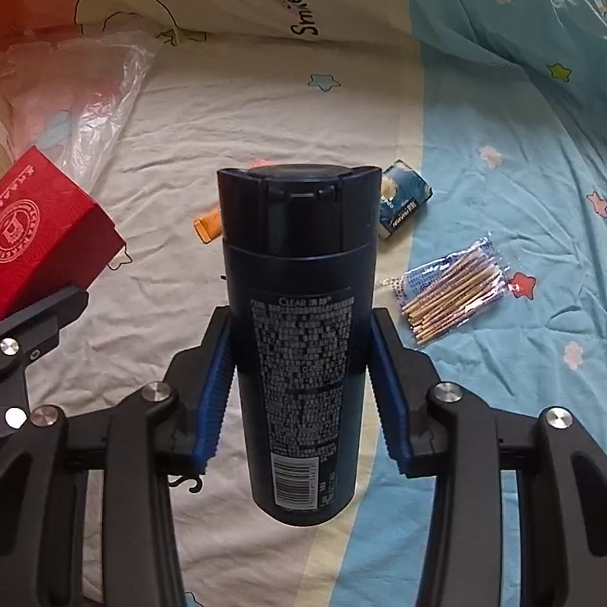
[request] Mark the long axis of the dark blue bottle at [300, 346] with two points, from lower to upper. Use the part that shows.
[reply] [302, 525] and [298, 164]
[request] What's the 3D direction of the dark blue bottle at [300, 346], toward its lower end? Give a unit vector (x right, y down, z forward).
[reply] [0.01, 0.92, 0.38]
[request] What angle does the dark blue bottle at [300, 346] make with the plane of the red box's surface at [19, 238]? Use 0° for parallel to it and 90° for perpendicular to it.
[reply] 40°.
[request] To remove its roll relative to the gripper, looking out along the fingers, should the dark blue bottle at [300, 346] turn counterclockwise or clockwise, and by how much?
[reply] Turn it 1° clockwise.
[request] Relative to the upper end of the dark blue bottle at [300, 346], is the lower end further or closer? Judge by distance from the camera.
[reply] Further.
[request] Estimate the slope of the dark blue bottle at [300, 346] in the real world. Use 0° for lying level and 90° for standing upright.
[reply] 37°.
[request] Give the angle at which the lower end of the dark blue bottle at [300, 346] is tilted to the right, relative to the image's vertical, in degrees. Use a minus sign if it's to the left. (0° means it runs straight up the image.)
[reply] 1
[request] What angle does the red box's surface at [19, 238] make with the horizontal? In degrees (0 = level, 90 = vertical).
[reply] 4°.
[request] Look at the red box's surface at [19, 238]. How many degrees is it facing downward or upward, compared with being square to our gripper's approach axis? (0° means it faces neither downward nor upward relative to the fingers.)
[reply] 45° upward.
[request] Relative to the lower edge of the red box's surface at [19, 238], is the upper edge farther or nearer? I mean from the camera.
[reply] Farther.
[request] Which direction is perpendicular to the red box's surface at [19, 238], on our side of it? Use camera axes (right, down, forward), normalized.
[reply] [-0.05, -0.30, -0.95]
